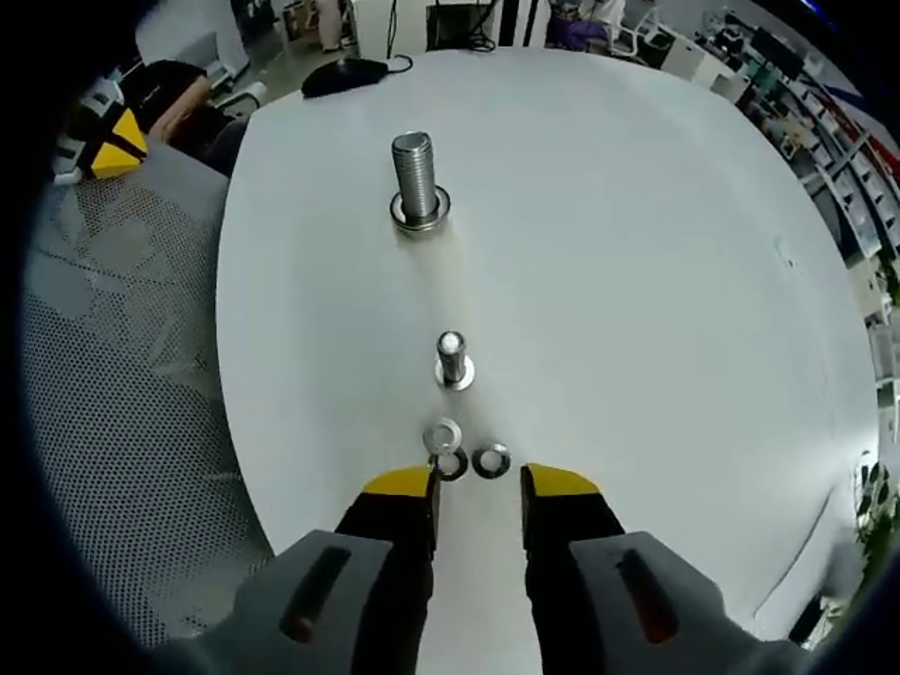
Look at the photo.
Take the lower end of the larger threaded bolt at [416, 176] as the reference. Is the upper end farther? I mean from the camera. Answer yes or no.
No

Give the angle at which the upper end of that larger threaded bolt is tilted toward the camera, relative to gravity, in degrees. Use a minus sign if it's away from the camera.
-2

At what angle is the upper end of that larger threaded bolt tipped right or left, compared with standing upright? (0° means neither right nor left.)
0 degrees

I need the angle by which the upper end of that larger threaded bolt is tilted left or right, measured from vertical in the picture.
Left by 7 degrees

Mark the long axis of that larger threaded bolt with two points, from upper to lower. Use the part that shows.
[411, 132] and [422, 220]

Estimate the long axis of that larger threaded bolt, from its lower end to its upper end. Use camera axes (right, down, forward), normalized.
[-0.02, -0.31, -0.95]

